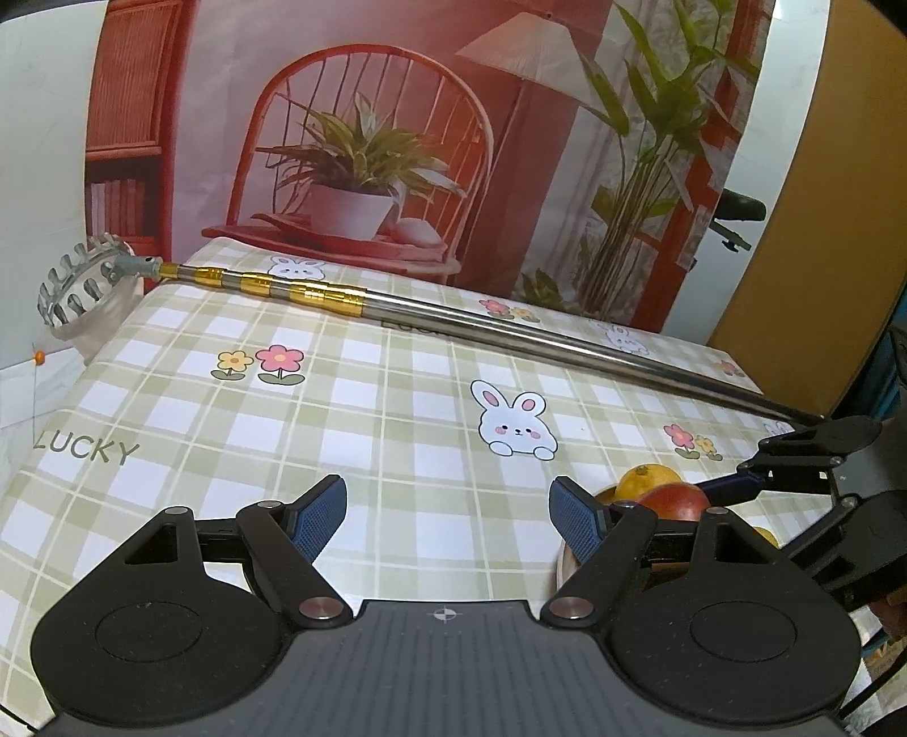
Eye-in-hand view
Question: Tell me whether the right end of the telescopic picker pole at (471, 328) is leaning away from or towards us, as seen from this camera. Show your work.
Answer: Ends: right (821, 424); left (112, 262)
Axis, left to right (right, down, forward): x=0.97, y=0.20, z=0.16
Result: Away from us.

